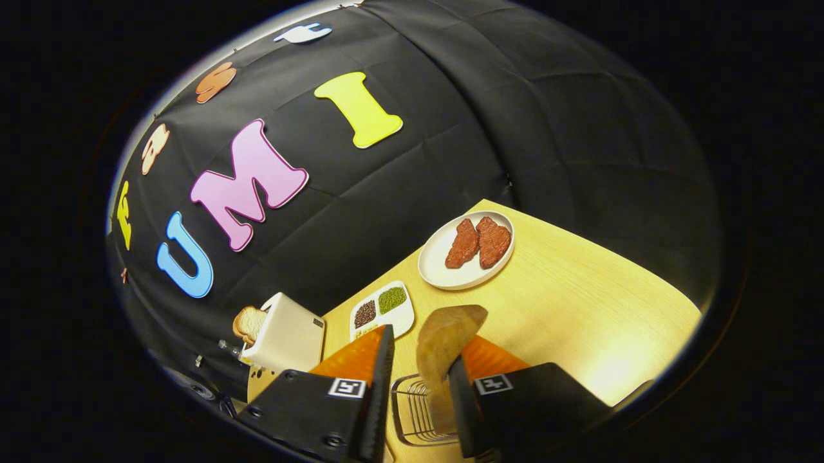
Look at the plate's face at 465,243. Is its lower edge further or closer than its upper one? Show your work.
Normal (right, down, forward): x=-0.65, y=-0.64, z=-0.41
Result: closer

